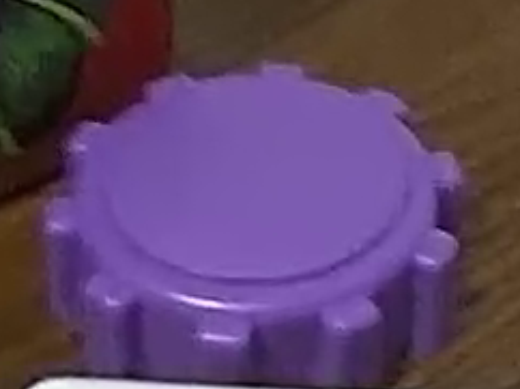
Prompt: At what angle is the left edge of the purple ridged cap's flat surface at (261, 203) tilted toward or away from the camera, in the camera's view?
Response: 0 degrees.

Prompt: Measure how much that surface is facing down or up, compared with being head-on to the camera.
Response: 47 degrees up.

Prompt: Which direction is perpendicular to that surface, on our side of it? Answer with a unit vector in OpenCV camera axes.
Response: [0.00, -0.73, -0.68]

